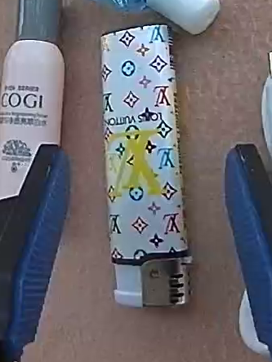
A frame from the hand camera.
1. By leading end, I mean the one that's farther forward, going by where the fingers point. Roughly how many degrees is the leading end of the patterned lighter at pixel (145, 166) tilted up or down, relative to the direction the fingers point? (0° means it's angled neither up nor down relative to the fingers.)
up by 60°
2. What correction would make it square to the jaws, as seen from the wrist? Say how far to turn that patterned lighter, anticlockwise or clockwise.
turn it clockwise by 4°
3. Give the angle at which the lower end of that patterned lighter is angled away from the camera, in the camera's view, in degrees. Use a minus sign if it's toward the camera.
1
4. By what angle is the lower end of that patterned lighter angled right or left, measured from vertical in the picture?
right by 3°
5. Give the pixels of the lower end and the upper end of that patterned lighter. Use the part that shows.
(153, 307) and (136, 25)
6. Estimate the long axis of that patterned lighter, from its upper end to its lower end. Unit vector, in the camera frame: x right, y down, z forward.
x=0.06, y=1.00, z=0.04
